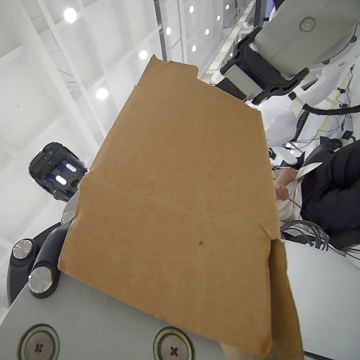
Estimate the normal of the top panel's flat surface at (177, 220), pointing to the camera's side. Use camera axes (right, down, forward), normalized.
[0.33, -0.49, -0.81]
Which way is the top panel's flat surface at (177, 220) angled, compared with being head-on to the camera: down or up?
up
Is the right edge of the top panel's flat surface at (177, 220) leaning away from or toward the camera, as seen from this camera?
away
